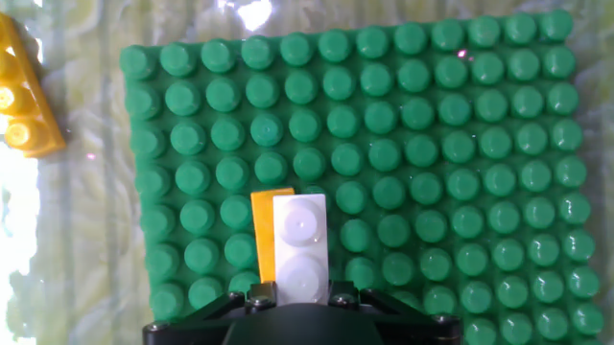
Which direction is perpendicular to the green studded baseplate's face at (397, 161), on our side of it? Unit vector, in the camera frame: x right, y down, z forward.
[0.05, 0.01, -1.00]
